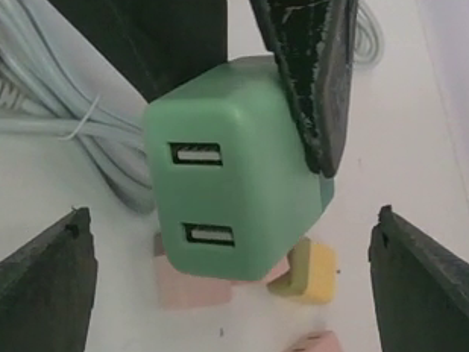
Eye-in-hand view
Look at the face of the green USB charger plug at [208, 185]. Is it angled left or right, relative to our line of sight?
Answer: left
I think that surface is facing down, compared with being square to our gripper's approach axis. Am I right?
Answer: no
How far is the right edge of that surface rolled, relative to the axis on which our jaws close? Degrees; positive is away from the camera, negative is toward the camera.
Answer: -25
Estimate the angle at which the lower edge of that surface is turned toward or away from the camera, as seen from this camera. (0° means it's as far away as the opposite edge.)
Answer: 28° away
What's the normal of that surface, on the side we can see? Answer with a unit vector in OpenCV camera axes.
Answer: [-0.42, 0.40, -0.81]
